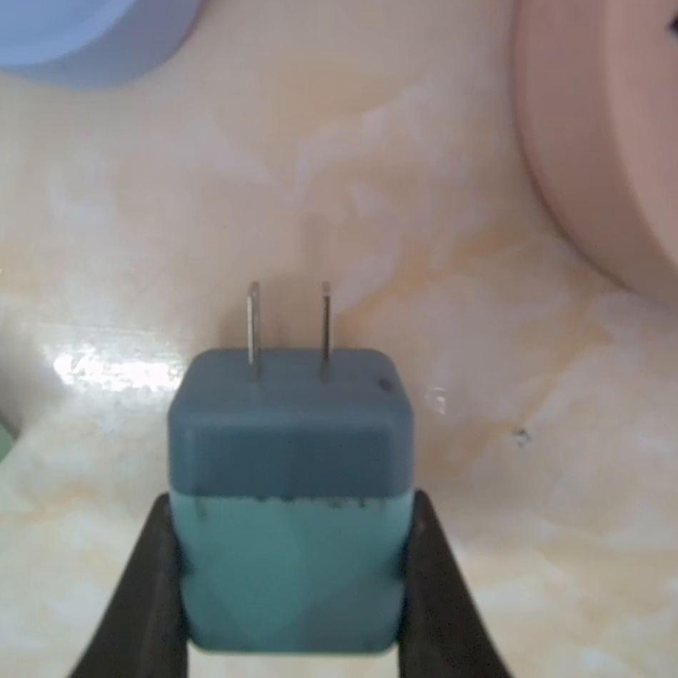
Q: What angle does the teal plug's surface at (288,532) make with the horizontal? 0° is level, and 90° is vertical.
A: 1°
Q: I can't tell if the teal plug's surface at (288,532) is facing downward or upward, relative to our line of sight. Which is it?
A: down
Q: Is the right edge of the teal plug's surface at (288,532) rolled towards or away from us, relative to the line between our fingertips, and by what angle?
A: 2° towards
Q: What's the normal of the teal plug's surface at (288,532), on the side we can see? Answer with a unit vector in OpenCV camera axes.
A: x=0.08, y=0.34, z=-0.94
